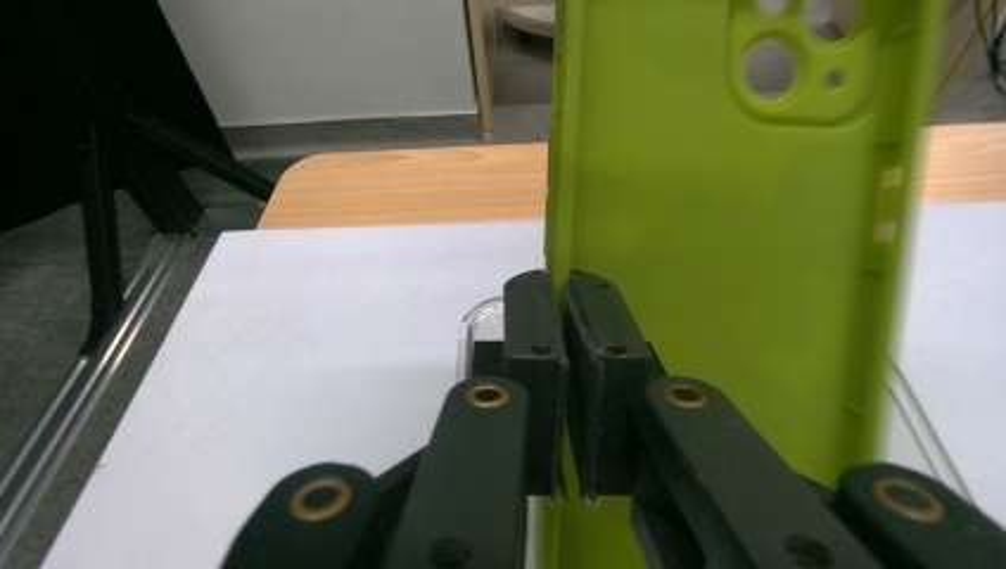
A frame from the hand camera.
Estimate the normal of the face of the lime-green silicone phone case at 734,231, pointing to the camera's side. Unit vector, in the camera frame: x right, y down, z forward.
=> [0.05, 0.14, -0.99]
